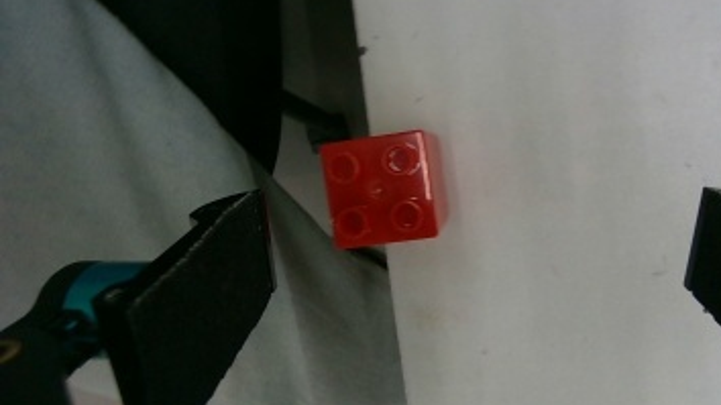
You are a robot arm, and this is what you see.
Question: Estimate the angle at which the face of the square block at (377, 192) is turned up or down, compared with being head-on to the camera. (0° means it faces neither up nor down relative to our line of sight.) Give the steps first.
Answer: Normal (right, down, forward): x=-0.22, y=0.07, z=-0.97
Result: down by 3 deg

